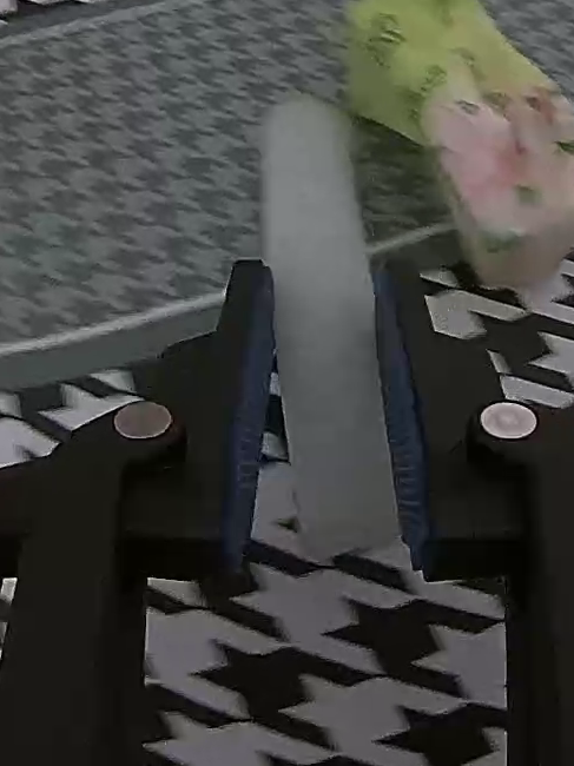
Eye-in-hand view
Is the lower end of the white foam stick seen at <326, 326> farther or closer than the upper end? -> closer
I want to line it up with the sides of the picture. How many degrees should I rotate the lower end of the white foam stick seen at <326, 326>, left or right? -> turn it left by 6 degrees
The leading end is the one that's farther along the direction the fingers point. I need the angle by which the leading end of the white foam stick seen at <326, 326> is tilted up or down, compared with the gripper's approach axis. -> up by 39 degrees
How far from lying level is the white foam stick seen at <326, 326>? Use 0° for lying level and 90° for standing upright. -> 9 degrees
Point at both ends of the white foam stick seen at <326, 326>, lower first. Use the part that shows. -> <349, 556> and <304, 95>
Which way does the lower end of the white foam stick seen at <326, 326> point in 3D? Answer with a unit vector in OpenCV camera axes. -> (0.07, 0.97, -0.23)
